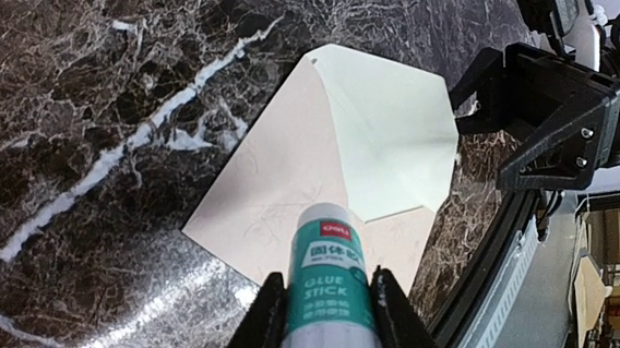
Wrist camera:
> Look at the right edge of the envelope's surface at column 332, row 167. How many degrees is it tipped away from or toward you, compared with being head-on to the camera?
away from me by 44°
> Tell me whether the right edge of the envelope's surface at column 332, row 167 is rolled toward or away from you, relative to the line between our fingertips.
away from me
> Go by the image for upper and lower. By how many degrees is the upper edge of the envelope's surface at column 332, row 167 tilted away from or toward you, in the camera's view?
away from me by 4°
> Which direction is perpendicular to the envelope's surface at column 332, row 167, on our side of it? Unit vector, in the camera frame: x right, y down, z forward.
x=0.66, y=-0.03, z=-0.75
